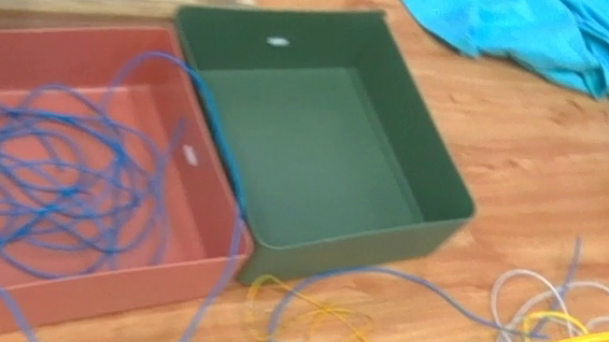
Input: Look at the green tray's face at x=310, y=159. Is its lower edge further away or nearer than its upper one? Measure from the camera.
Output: Nearer.
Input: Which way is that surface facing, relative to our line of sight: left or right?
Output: Right.
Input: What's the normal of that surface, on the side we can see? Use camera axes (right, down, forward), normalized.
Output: (0.35, -0.56, -0.75)
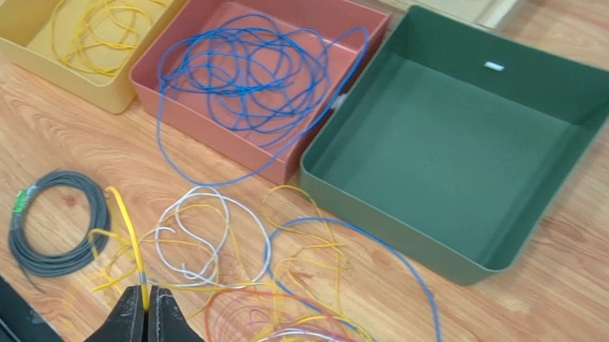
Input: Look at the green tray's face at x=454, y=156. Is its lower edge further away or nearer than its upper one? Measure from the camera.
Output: Nearer.
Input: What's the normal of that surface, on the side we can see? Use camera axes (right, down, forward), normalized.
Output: (0.06, -0.45, -0.89)
